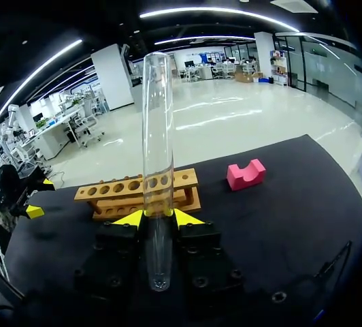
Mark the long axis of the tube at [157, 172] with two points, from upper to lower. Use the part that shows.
[158, 52] and [159, 291]
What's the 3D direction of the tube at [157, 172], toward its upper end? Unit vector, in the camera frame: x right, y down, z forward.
[0.01, -1.00, -0.07]
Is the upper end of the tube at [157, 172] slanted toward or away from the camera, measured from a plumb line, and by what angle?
away from the camera by 30°
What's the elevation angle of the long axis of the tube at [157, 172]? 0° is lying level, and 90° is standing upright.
54°
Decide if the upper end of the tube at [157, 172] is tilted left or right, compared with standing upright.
right
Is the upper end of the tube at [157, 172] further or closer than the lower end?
closer
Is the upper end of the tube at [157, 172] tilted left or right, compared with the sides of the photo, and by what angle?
0°
